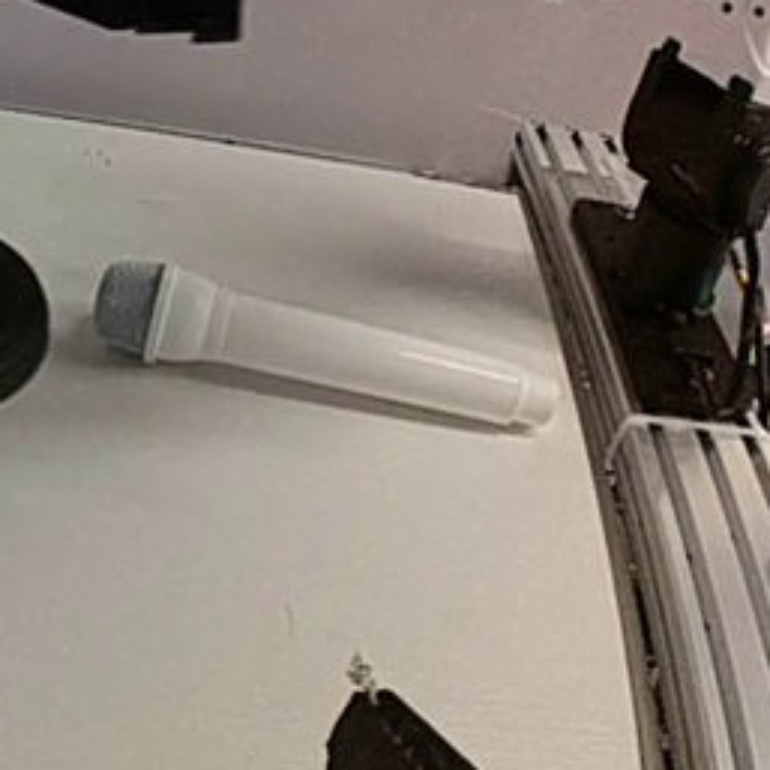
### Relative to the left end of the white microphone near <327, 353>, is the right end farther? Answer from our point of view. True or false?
True

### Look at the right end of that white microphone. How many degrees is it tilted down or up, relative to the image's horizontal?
Down by 13 degrees

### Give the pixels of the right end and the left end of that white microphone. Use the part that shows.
<557, 407> and <96, 297>

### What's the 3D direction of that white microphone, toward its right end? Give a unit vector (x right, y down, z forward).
(0.95, 0.23, 0.22)

